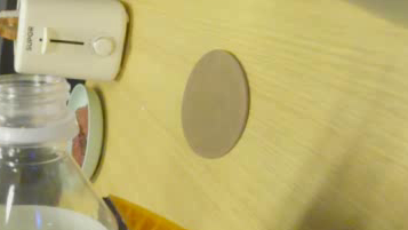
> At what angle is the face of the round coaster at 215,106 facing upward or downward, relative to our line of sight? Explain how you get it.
Normal (right, down, forward): [-0.84, -0.02, -0.55]
Result: 3 degrees up.
